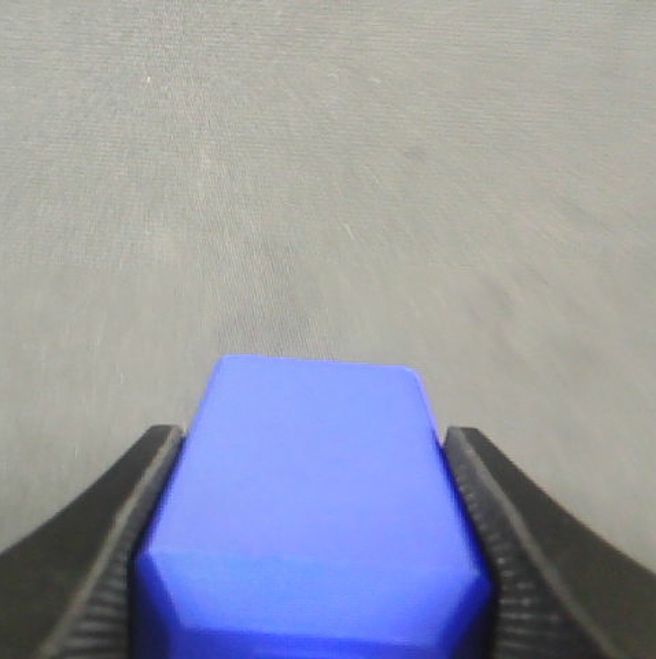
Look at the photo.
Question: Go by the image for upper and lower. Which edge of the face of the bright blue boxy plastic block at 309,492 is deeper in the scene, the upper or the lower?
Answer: the upper edge

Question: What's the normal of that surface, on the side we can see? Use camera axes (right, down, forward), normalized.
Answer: x=0.07, y=-0.96, z=-0.28

